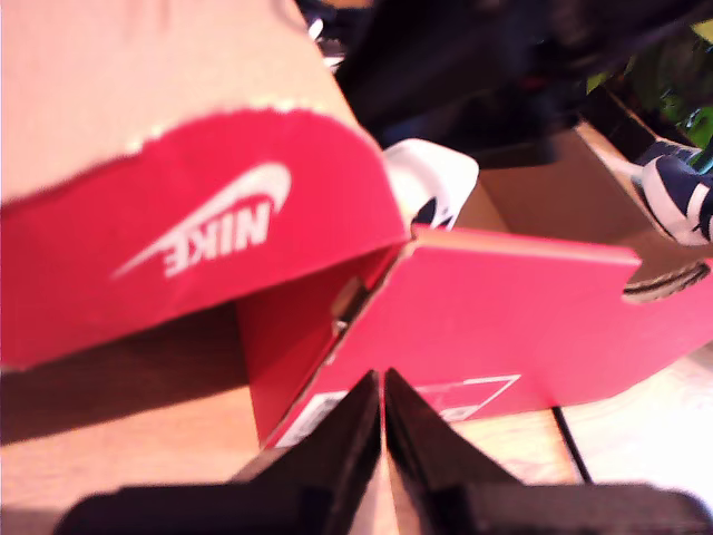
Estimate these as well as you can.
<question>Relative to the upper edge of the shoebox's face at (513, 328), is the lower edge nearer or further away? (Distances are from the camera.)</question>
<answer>further away</answer>
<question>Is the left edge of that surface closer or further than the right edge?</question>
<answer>closer</answer>
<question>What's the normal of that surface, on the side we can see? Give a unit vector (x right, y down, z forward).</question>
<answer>(0.29, 0.77, -0.56)</answer>
